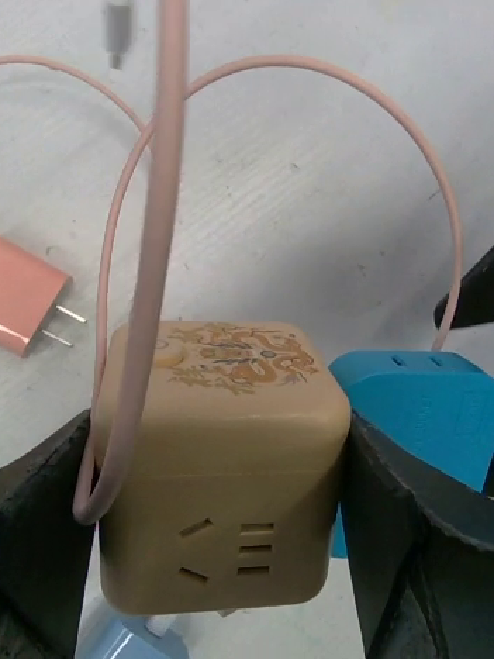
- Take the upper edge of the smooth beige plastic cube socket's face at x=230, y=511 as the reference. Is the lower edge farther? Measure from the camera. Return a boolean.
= true
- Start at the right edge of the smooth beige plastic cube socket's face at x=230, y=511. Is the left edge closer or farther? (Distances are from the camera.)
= closer
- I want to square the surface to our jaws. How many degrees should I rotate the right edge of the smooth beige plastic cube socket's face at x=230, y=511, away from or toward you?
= turn it 9 degrees toward me
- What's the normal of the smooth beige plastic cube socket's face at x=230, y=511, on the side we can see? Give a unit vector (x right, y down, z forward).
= (0.16, 0.33, -0.93)
